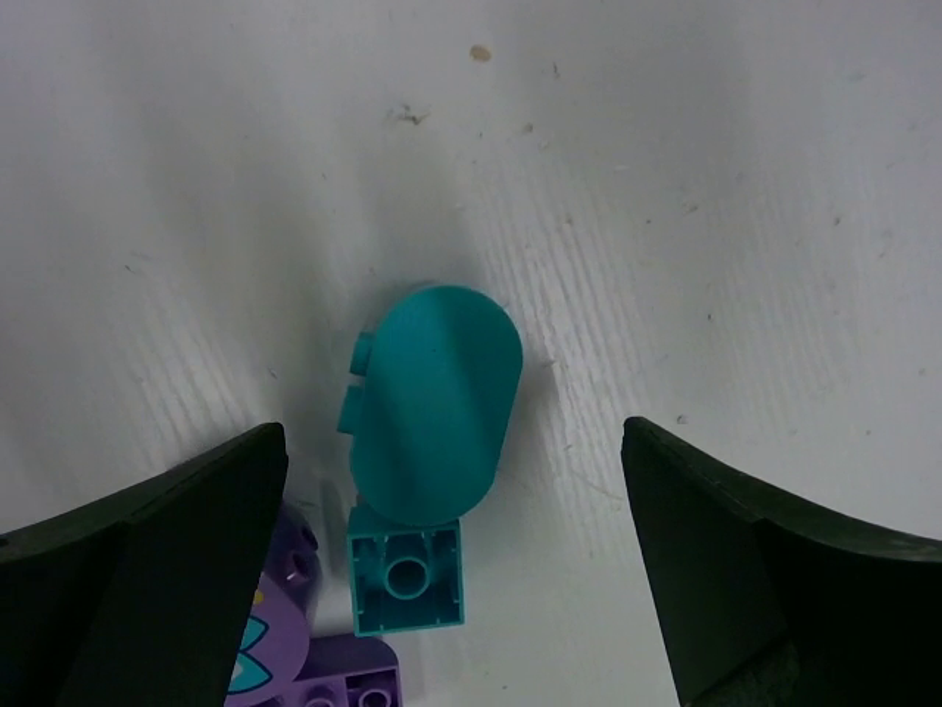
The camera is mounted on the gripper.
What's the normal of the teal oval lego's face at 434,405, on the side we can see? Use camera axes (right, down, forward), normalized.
x=0.12, y=0.14, z=-0.98
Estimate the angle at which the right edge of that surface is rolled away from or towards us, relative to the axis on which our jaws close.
8 degrees away from us
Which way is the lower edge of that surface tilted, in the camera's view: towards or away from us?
away from us
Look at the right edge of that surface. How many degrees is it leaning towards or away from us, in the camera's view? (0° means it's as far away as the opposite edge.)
4 degrees away from us
